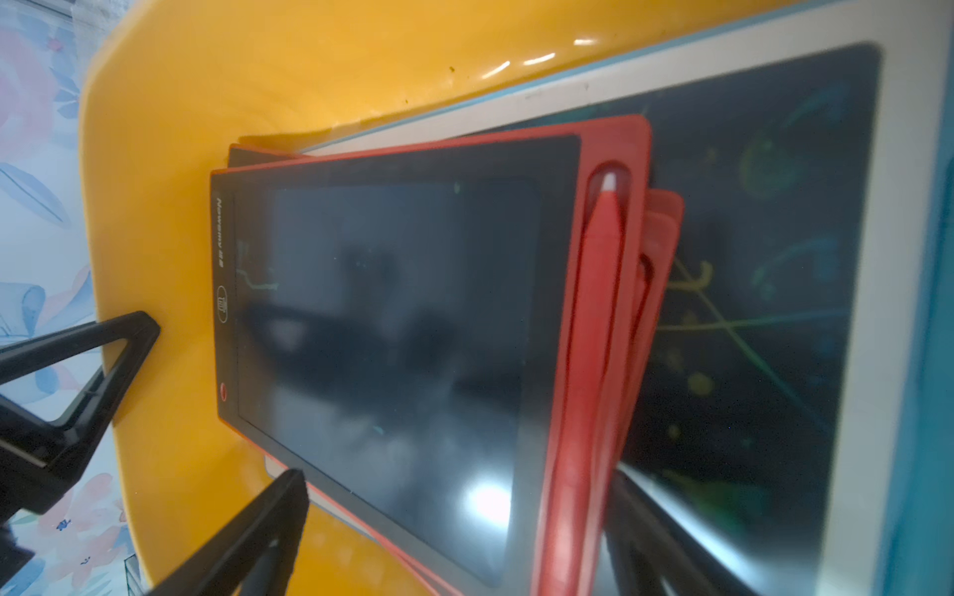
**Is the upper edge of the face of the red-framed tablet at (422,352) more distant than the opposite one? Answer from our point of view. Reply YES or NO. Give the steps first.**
Normal (right, down, forward): x=-0.48, y=0.09, z=-0.87
Result: NO

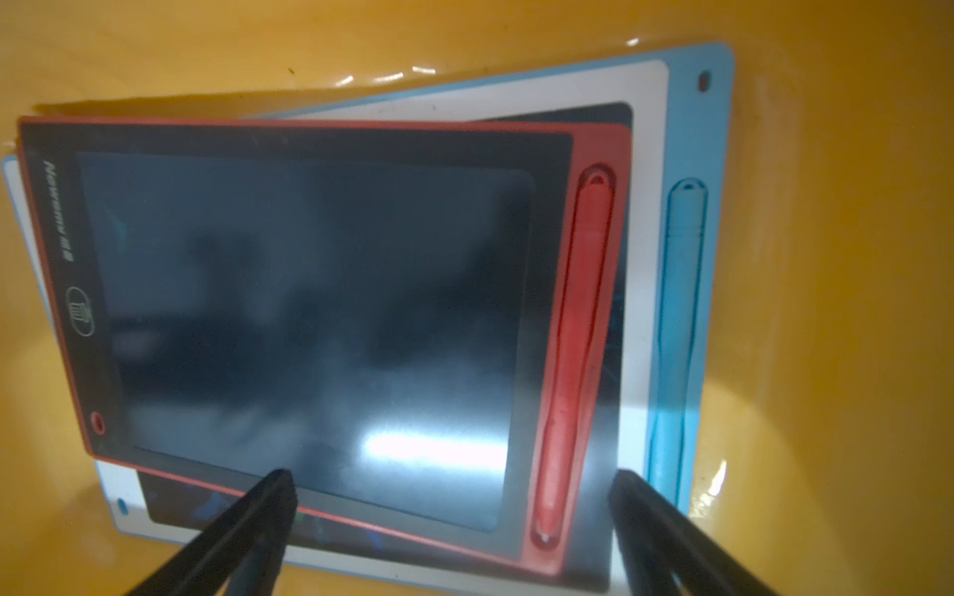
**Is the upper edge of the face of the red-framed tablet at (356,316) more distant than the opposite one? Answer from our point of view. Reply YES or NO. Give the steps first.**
Normal (right, down, forward): x=-0.12, y=0.19, z=-0.97
Result: NO

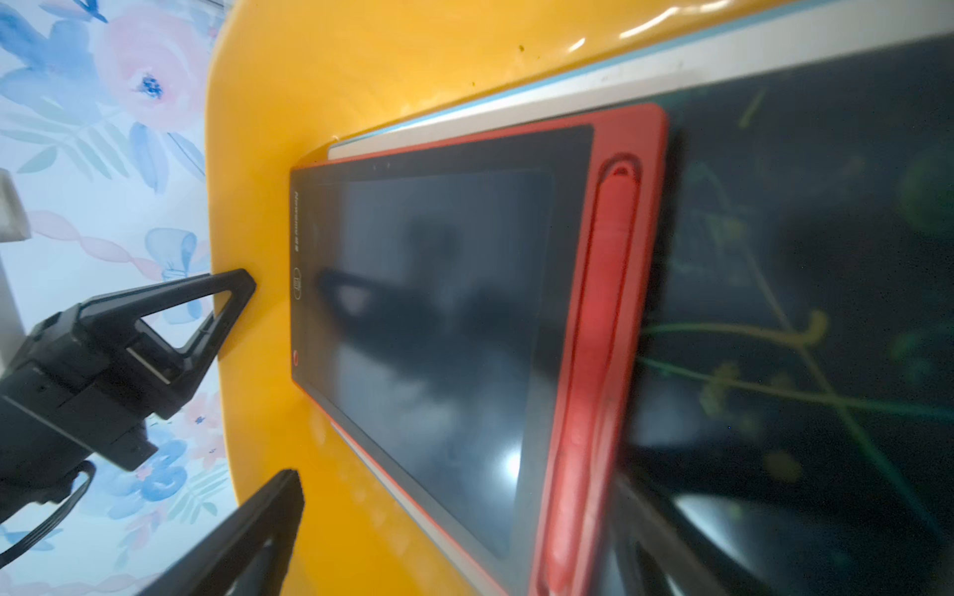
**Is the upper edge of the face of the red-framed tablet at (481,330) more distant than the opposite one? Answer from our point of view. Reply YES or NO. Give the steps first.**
Normal (right, down, forward): x=-0.68, y=0.07, z=-0.73
Result: NO

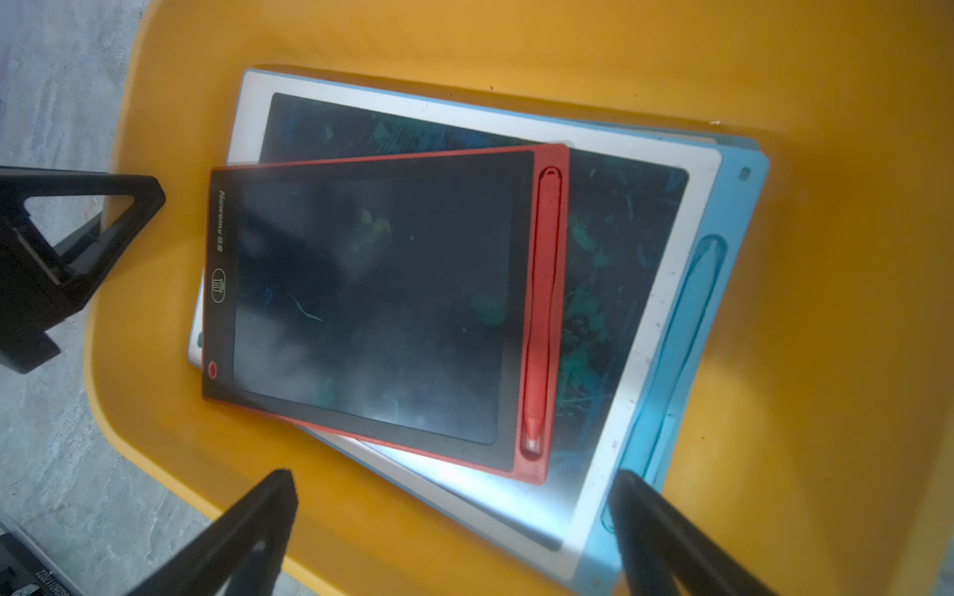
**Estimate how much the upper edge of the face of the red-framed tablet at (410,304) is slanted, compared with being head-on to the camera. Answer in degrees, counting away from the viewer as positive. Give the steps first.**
Normal (right, down, forward): x=-0.24, y=0.07, z=-0.97
Result: -5

